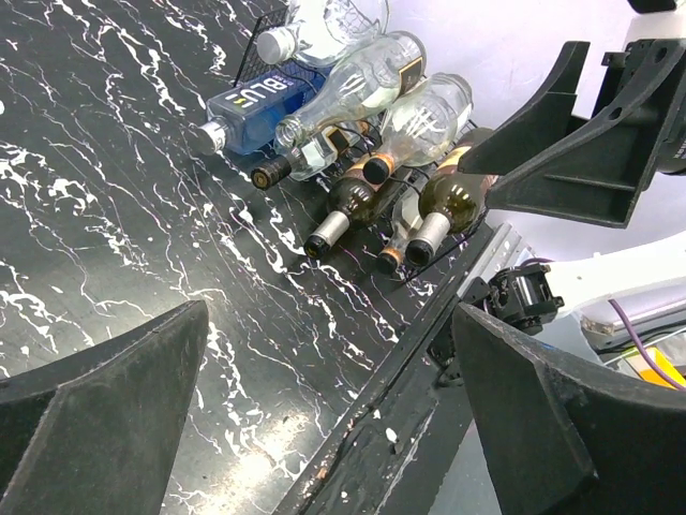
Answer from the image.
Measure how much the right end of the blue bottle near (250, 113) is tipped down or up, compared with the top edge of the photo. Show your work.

Ends: right (307, 77); left (194, 150)
Result: 33° up

